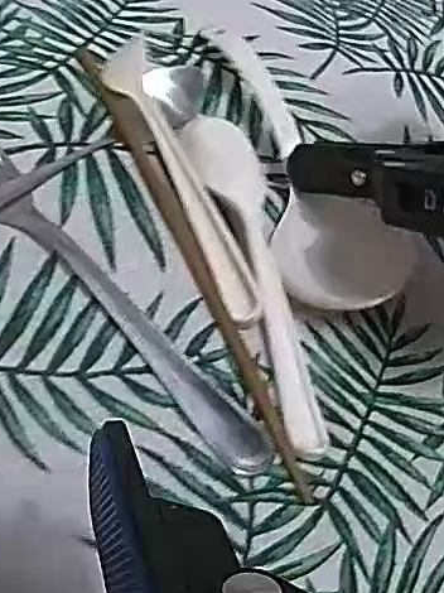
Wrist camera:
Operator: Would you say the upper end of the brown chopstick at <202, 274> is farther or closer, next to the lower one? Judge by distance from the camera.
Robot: Farther
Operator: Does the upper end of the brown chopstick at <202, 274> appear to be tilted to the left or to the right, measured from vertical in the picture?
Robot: Left
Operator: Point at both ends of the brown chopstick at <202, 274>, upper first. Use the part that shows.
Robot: <85, 49> and <308, 504>
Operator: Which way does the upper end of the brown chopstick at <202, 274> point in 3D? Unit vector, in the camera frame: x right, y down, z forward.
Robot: [-0.41, -0.82, 0.39]
